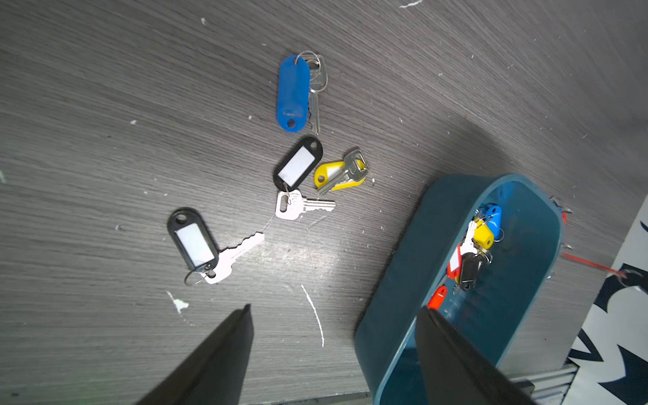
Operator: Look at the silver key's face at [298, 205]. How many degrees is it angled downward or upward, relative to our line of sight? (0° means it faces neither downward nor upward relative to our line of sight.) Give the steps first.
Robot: Normal (right, down, forward): x=0.37, y=0.34, z=-0.86
Result: downward by 22°
